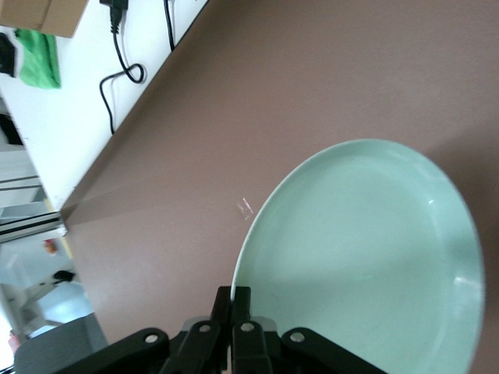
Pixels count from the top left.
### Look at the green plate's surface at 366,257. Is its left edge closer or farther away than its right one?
closer

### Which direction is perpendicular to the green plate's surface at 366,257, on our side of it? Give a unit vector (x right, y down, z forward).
(0.26, -0.01, -0.97)

